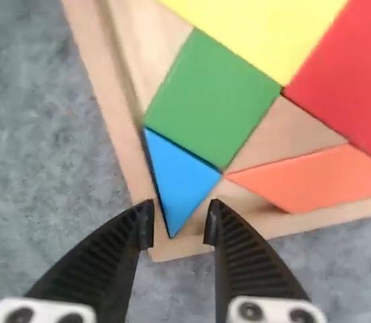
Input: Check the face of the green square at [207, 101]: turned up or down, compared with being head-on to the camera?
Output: down
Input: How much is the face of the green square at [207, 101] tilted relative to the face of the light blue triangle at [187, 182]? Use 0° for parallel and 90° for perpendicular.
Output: 3°
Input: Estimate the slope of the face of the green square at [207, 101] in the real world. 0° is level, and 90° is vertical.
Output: 4°
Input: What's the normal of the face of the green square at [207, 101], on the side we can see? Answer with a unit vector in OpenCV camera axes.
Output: x=0.06, y=0.40, z=-0.91
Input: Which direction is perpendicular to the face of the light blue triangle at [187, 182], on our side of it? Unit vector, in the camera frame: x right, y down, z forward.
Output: x=0.03, y=0.43, z=-0.90
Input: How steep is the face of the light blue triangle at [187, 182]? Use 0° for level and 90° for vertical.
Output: 6°
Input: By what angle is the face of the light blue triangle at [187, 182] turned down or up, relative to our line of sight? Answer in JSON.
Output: {"direction": "down", "degrees": 29}
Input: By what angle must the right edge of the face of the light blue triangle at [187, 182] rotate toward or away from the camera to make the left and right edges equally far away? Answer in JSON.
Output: {"turn": "toward", "degrees": 2}
